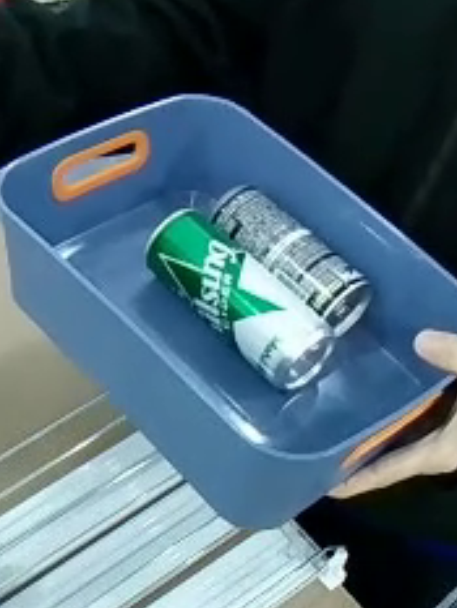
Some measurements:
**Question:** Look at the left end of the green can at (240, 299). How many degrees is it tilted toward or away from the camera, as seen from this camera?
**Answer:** 26 degrees away

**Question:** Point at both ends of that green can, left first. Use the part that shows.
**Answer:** (160, 226) and (319, 374)

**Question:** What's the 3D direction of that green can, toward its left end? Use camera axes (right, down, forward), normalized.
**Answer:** x=-0.65, y=-0.62, z=0.43

